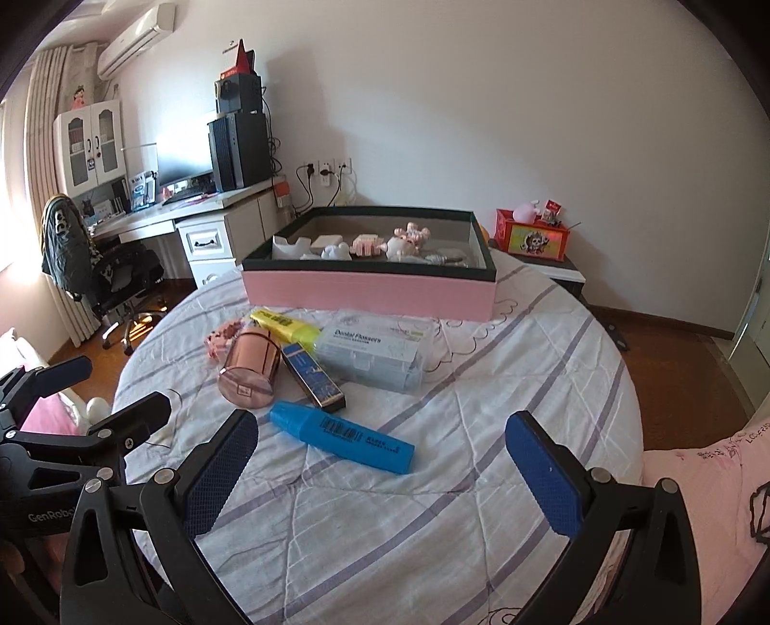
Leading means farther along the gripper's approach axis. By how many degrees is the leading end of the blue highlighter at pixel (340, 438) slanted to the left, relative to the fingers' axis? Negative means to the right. 73
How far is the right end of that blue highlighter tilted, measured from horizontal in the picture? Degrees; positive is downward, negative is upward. 21
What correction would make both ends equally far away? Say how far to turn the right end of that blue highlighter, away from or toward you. turn it 15 degrees away from me
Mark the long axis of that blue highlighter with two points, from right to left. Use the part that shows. (411, 462) and (270, 409)
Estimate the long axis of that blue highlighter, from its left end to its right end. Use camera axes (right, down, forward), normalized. [0.94, 0.24, -0.23]
